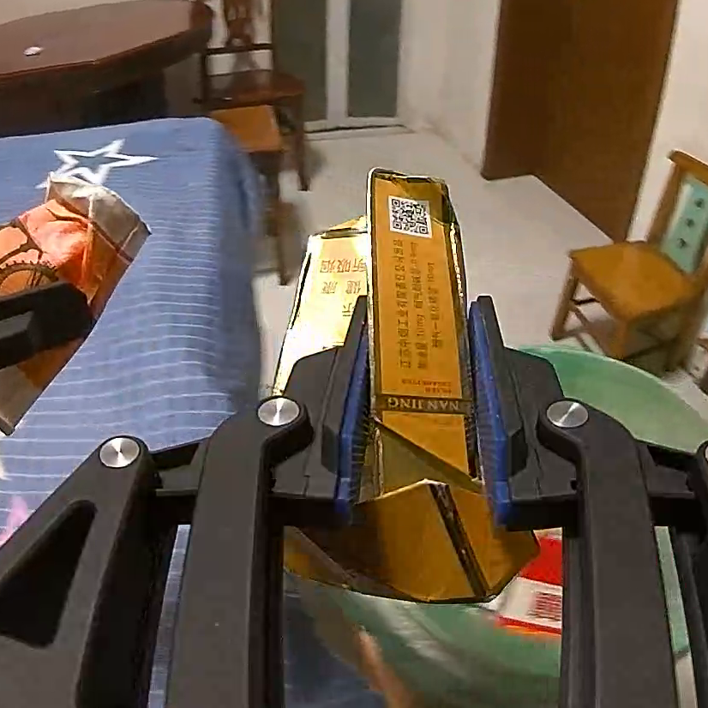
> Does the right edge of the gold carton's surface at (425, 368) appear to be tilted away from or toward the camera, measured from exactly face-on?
away
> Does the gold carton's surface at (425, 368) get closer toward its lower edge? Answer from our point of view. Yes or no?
yes
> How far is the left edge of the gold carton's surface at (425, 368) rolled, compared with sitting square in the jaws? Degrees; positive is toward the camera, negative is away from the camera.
12
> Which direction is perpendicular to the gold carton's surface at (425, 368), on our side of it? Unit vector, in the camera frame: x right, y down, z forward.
x=0.10, y=-0.45, z=-0.89
